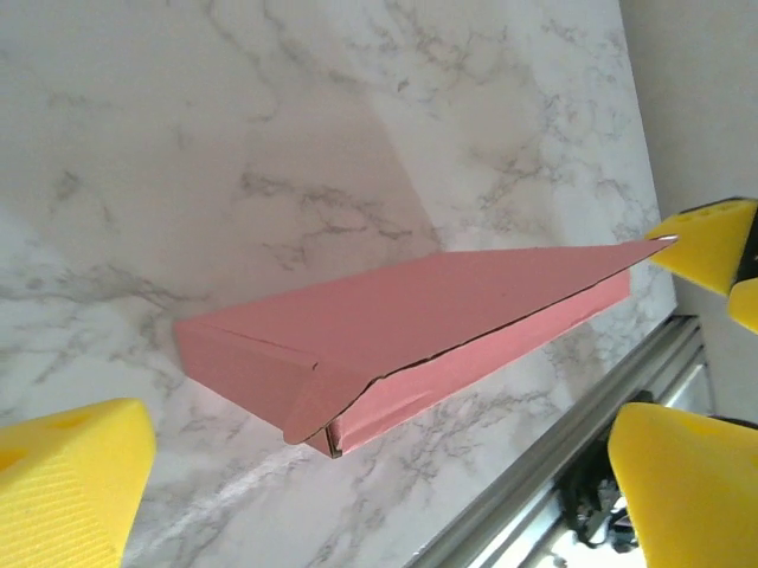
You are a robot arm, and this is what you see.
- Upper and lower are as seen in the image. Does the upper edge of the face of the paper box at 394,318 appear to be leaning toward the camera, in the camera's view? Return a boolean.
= False
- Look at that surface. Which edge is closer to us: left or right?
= Right
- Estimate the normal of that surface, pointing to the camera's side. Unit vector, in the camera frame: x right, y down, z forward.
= (-0.15, -0.98, -0.15)
